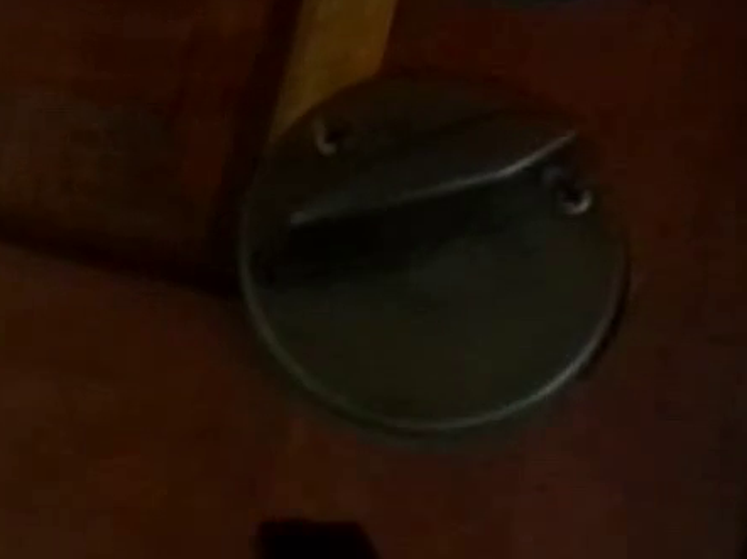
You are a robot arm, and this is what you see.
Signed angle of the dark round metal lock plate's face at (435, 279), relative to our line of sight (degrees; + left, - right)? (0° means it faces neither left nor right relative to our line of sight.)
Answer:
-10
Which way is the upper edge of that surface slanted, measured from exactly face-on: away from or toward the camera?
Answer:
away from the camera
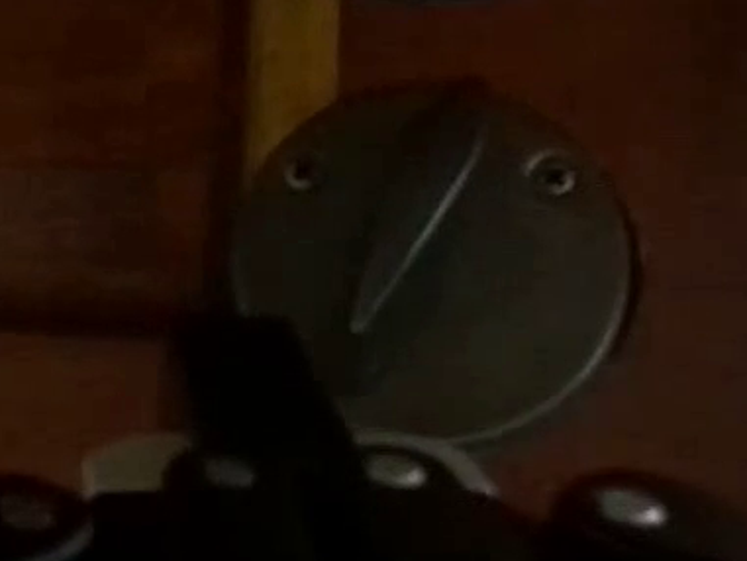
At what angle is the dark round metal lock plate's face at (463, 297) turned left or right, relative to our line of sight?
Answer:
right by 5 deg
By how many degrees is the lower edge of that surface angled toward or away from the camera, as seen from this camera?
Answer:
toward the camera by 15 deg
